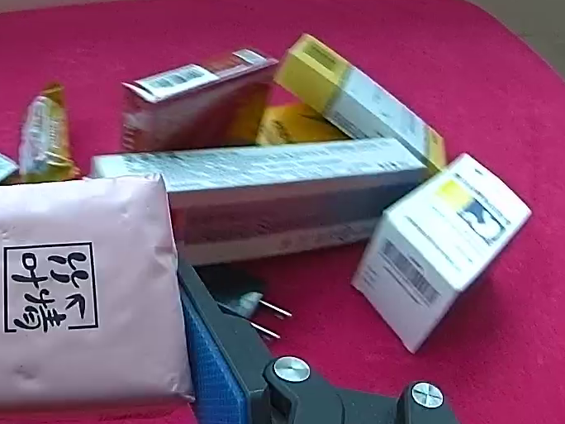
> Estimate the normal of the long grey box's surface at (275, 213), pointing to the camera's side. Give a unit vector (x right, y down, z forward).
(0.45, 0.60, -0.66)
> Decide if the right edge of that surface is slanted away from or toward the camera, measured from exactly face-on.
Away
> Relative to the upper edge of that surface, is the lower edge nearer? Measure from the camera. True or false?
False
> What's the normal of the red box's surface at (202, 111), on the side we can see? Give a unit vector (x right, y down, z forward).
(0.73, 0.57, -0.38)
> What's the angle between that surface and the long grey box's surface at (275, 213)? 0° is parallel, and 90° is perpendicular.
23 degrees
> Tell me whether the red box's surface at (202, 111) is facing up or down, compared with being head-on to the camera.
Down
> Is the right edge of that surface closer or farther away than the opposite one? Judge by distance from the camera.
Farther away
